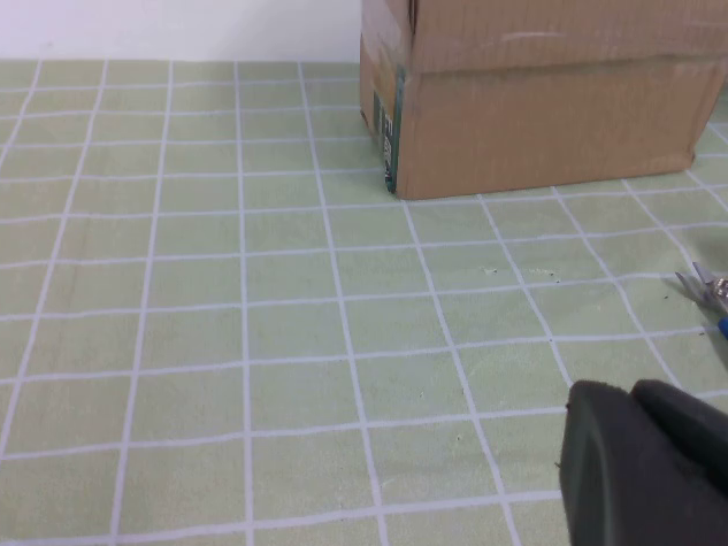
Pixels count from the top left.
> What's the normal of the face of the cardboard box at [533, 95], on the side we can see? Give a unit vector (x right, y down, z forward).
(0.23, 0.65, -0.72)
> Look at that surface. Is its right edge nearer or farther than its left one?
farther
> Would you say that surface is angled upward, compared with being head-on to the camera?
no
